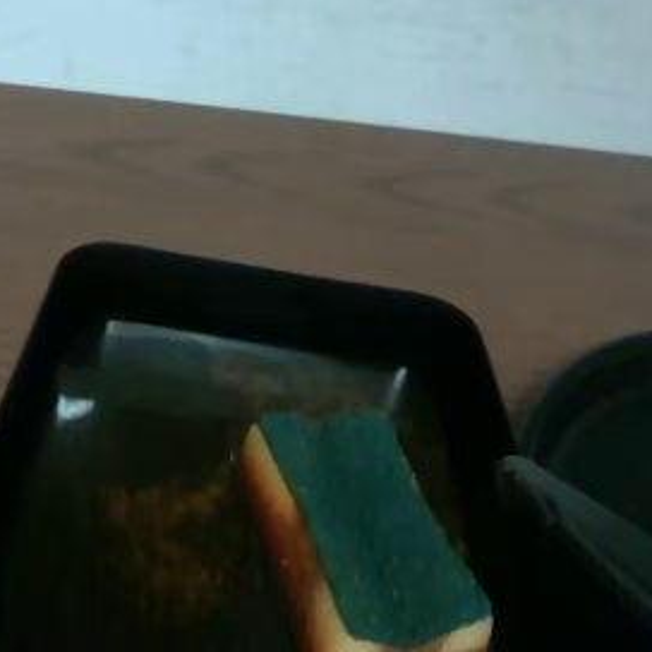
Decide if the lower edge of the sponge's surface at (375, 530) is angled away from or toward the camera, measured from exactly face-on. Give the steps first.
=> Normal (right, down, forward): x=0.24, y=-0.76, z=-0.61
Result: toward
